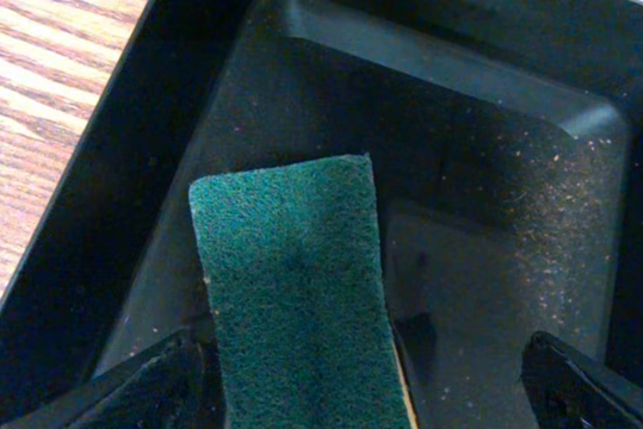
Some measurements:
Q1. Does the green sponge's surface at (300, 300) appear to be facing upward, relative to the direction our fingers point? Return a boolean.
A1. True

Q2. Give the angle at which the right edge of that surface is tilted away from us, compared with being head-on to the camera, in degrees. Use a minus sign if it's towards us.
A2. -5

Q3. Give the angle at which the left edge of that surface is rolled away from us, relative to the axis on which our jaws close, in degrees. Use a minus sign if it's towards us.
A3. -4

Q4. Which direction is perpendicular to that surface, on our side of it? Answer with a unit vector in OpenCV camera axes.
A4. [-0.04, -0.17, -0.99]

